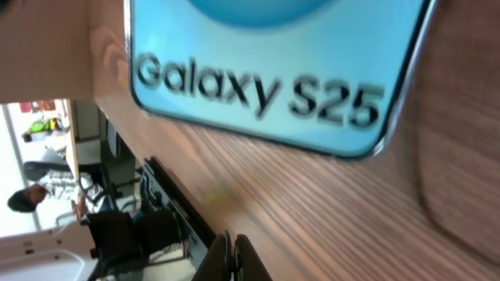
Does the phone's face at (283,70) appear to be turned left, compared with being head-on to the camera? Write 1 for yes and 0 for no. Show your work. Normal (right, down, forward): [-0.31, 0.25, -0.92]
Result: 1
